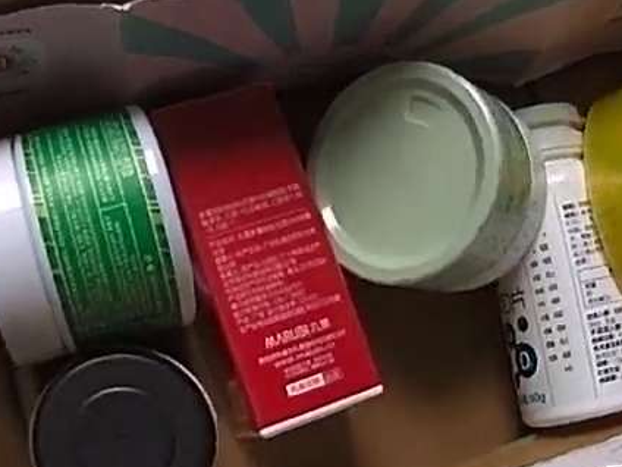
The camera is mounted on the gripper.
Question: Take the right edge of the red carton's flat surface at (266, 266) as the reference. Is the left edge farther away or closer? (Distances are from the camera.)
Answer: Closer

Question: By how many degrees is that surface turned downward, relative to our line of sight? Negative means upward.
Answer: -11

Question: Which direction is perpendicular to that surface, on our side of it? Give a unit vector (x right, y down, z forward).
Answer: [0.25, -0.23, -0.94]

